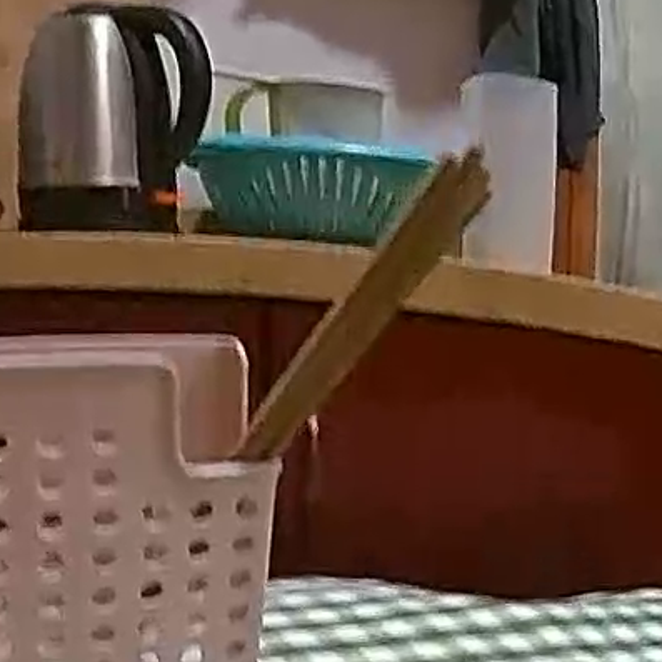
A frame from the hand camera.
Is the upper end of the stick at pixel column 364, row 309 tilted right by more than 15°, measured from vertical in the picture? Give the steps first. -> Ends: upper column 484, row 156; lower column 242, row 464
Result: Yes.
